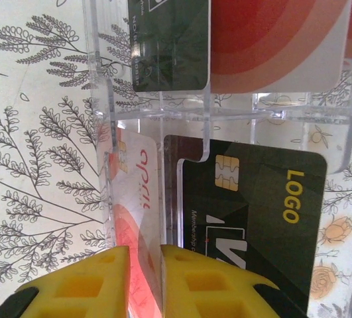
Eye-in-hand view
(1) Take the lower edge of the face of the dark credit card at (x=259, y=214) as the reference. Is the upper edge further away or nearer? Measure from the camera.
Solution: nearer
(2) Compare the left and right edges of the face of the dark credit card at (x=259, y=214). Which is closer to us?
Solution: the right edge
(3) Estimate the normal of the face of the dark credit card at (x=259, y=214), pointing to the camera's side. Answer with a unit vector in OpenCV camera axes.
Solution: (-0.66, 0.20, -0.73)
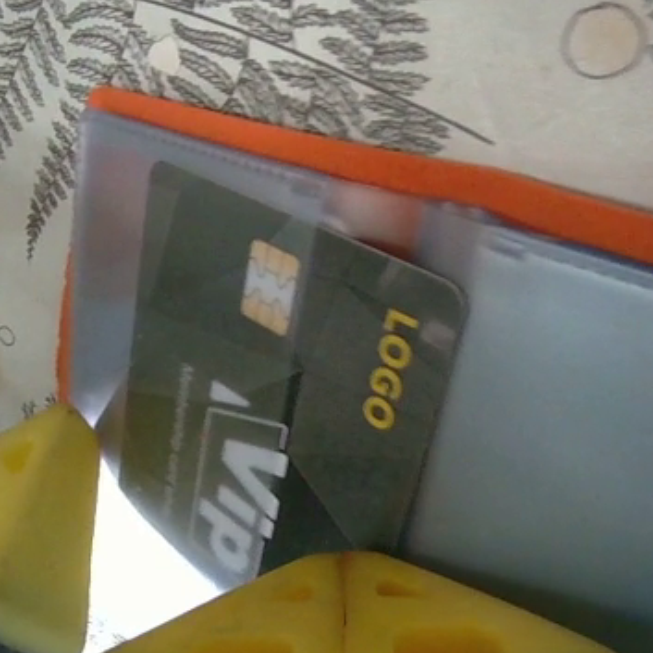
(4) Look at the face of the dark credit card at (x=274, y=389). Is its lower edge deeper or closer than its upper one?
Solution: deeper
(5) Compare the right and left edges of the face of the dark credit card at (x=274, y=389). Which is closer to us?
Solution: the right edge
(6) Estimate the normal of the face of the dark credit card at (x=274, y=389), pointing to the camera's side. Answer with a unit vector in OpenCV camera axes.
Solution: (-0.59, 0.15, -0.80)
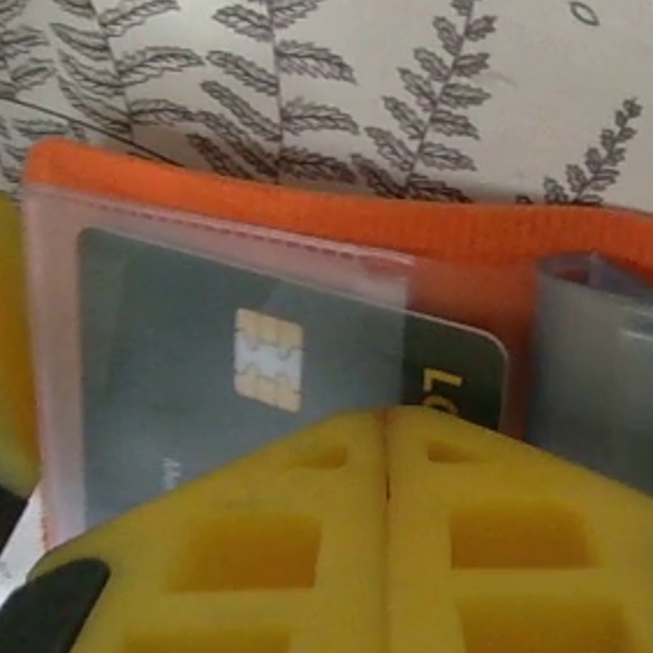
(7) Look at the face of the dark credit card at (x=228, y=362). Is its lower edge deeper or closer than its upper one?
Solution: deeper
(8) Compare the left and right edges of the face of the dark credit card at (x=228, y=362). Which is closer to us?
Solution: the right edge
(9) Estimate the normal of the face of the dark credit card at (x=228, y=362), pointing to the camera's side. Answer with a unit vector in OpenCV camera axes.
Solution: (-0.46, 0.37, -0.81)
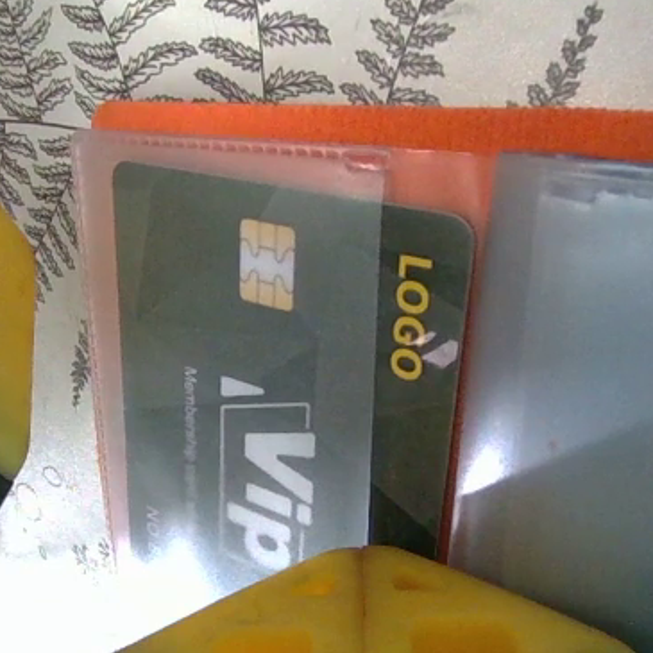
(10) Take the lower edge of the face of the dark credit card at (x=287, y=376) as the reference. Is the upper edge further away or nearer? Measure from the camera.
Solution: nearer
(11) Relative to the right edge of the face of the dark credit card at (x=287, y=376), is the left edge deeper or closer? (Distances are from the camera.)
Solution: deeper
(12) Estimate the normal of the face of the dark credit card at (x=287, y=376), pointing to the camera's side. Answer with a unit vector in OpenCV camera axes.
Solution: (-0.55, 0.22, -0.81)
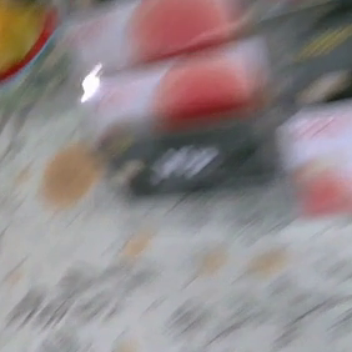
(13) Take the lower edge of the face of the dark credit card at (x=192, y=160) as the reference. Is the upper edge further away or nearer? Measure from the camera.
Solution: nearer
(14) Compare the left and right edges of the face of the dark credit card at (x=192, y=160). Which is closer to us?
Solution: the right edge
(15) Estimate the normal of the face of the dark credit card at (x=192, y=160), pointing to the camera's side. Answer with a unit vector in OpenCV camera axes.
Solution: (-0.17, 0.74, -0.66)
